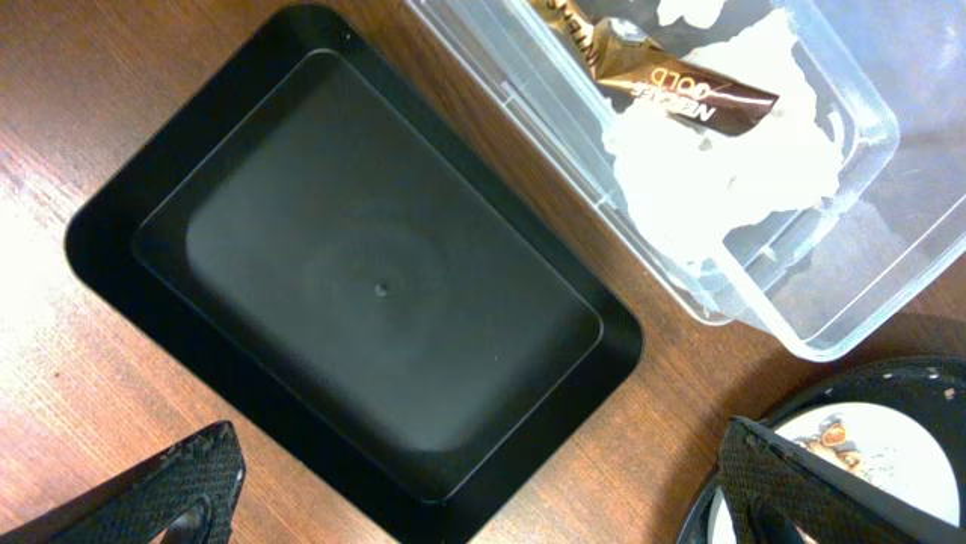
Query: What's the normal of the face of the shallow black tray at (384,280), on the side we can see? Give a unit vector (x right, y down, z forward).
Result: x=0.12, y=0.10, z=-0.99
